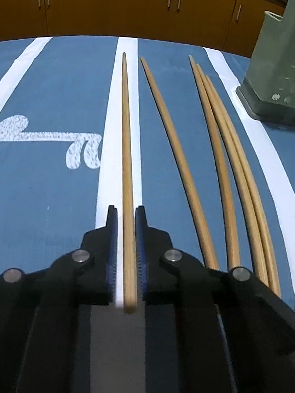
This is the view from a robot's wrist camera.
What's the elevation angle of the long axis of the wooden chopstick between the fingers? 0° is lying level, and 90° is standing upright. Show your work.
Ends: upper [124, 52]; lower [130, 312]
Axis, lower to upper (right, down, forward): [-0.07, -0.87, 0.48]
Up: [0.15, -0.48, -0.87]
Result: 0°.
